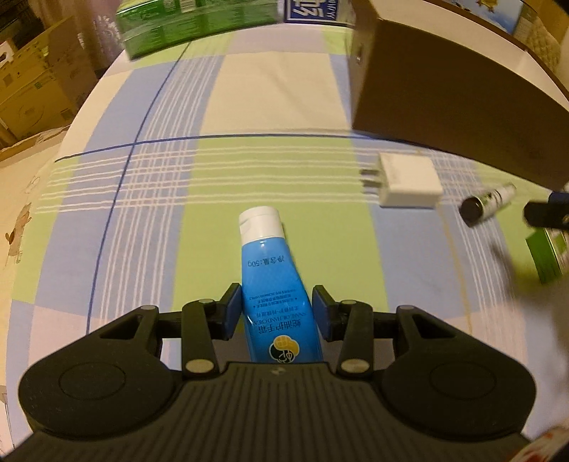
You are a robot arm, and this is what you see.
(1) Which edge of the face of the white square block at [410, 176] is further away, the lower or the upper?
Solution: upper
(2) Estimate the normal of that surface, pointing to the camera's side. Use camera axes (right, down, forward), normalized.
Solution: x=0.00, y=-0.41, z=-0.91
